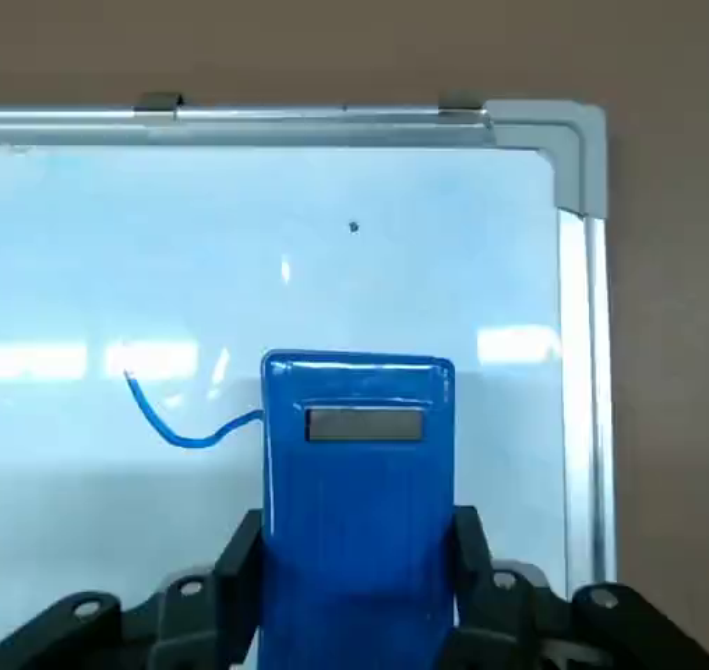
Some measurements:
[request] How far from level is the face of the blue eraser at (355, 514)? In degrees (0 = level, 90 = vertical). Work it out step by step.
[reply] Normal (right, down, forward): (0.02, -0.02, -1.00)
Up: (-0.07, -0.15, -0.99)
Result: 9 degrees
